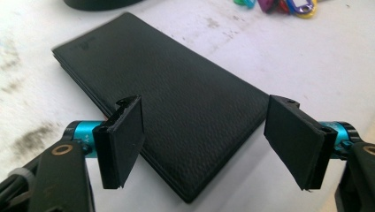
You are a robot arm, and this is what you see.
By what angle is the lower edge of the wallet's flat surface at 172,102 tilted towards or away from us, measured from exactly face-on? 34° towards us.
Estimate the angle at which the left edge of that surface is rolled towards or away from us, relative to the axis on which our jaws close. 0°.
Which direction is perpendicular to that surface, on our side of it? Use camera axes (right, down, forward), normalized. [-0.01, -0.55, -0.84]
